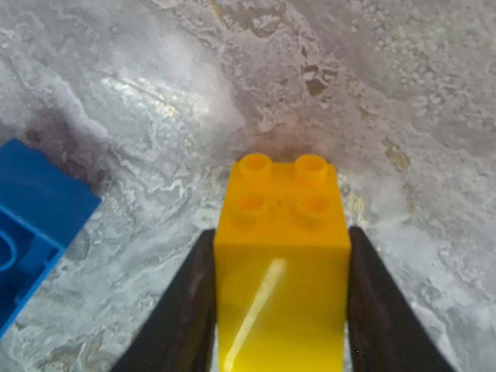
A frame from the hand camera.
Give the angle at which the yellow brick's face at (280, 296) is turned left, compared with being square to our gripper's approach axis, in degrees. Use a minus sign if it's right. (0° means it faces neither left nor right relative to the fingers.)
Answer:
0
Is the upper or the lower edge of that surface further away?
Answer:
Lower.
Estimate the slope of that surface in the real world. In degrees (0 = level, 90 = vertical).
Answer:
7°.
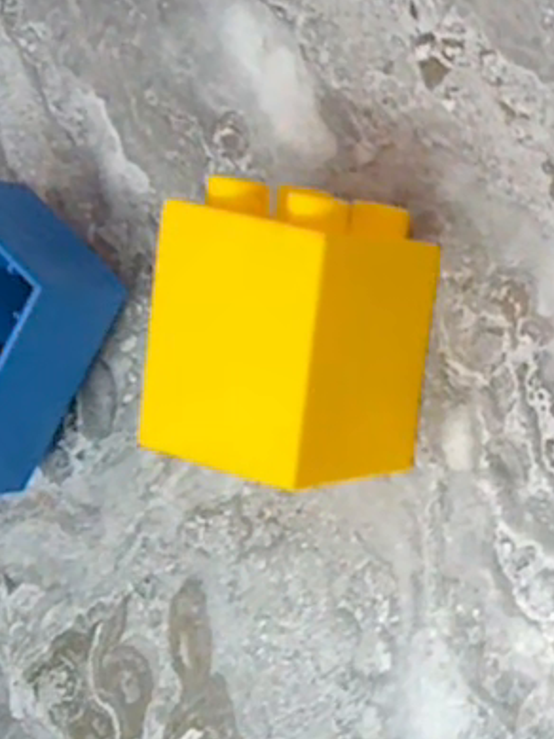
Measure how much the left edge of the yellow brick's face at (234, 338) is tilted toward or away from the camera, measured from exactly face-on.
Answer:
41° away.
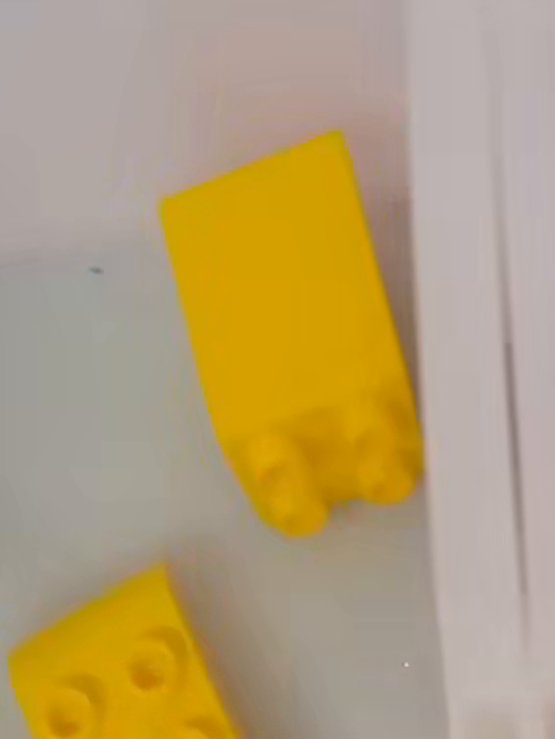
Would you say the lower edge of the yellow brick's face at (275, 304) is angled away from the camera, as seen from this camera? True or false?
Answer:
False.
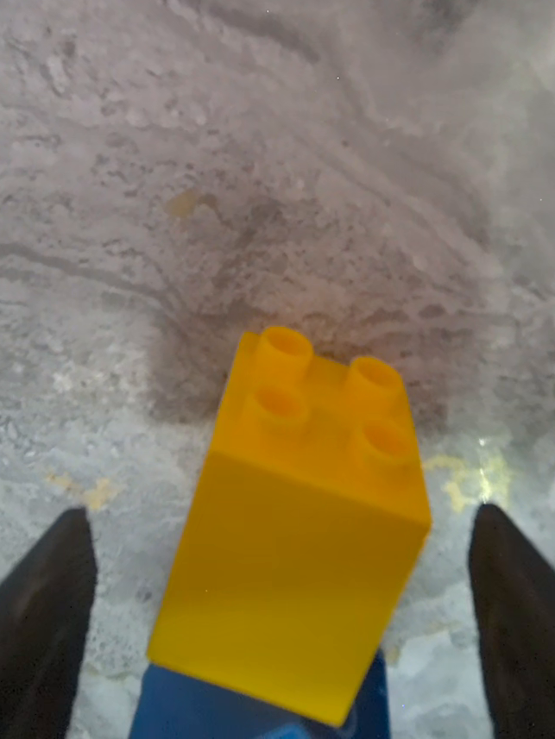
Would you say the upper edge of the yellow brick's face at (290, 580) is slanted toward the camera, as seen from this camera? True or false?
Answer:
True.
